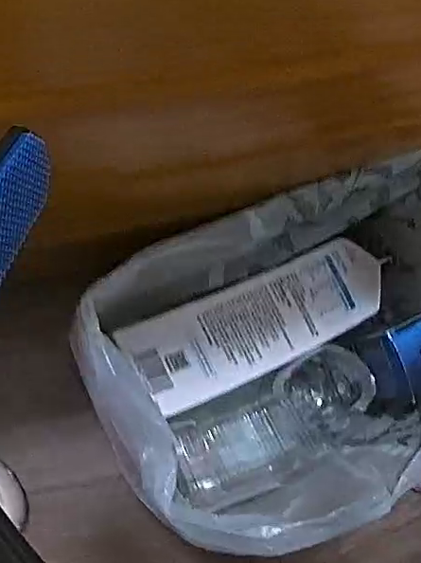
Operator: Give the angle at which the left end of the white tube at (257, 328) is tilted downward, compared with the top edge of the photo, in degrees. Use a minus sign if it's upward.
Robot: 26
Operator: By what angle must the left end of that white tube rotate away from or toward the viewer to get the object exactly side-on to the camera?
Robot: Turn it 21 degrees away from the viewer.
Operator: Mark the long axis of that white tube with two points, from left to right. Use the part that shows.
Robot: (131, 382) and (379, 263)
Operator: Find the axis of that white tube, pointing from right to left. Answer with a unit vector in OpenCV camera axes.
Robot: [-0.87, 0.39, -0.31]
